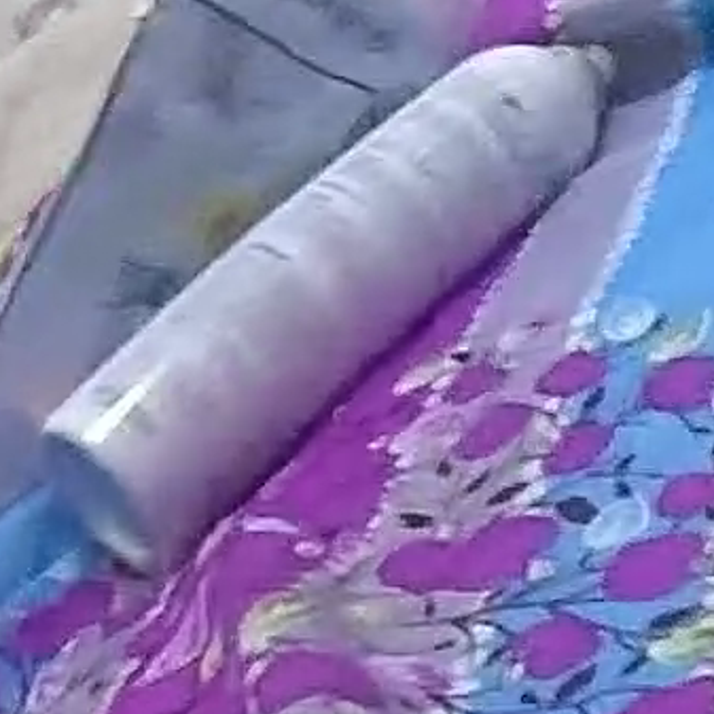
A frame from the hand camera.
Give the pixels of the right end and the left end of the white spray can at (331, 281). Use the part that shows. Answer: (598, 57) and (87, 529)
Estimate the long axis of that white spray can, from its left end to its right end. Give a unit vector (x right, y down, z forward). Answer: x=0.65, y=-0.61, z=0.45
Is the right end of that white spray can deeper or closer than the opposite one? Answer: deeper
